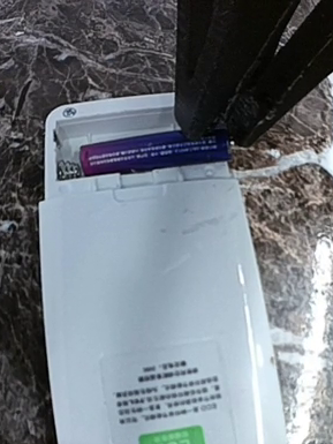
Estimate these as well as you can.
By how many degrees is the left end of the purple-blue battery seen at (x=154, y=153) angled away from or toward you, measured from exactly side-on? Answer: 5 degrees away from me
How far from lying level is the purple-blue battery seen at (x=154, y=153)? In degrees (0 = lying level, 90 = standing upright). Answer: 8 degrees
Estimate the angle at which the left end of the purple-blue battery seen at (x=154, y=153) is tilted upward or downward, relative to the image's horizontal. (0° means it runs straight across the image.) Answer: 4 degrees downward
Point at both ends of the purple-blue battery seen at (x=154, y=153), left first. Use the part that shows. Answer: (x=80, y=160) and (x=229, y=149)
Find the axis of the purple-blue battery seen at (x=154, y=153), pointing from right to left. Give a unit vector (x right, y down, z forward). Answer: [-1.00, 0.06, 0.07]
